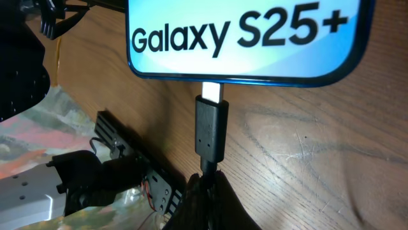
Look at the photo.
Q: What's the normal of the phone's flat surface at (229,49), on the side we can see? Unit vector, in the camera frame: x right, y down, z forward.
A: [-0.50, 0.20, -0.84]
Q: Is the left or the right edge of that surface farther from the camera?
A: Left.
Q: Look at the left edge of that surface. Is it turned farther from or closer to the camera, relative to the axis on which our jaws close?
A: Farther.
